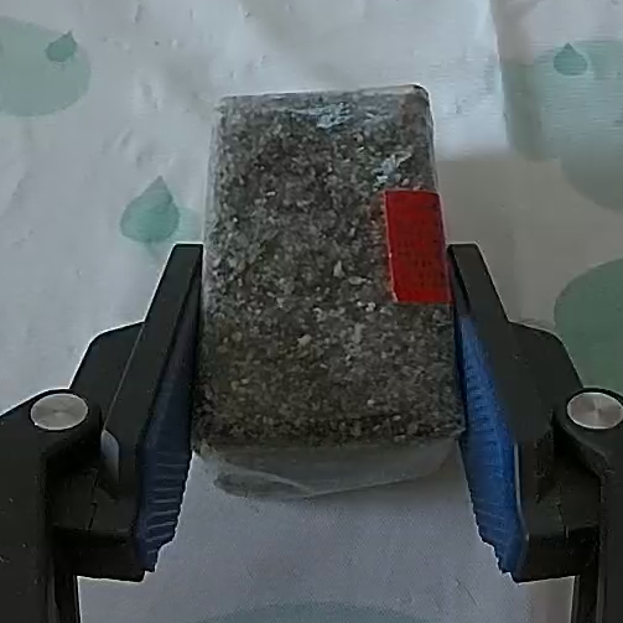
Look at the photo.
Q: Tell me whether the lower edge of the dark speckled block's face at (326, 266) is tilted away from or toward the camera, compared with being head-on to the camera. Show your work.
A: Normal (right, down, forward): x=-0.04, y=-0.36, z=-0.93
Result: Toward the camera
